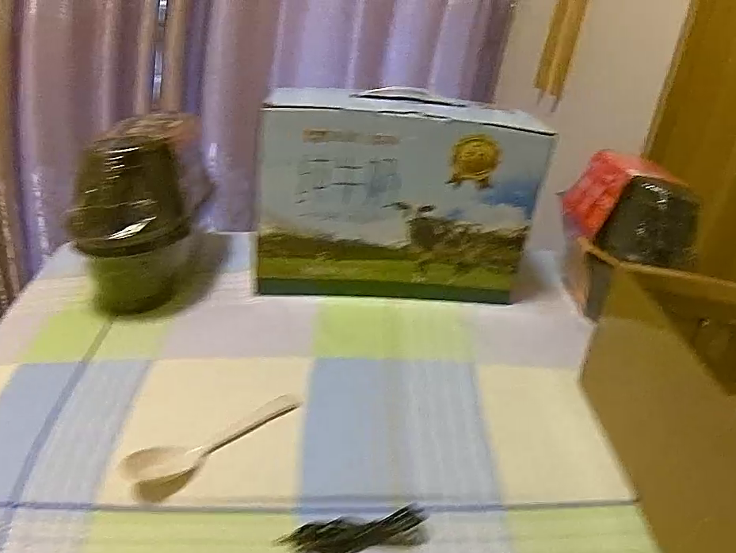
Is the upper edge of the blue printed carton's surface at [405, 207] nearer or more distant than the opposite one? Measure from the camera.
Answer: nearer
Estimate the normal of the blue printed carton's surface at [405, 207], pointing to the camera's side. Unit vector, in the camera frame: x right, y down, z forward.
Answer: [0.04, 0.45, -0.89]
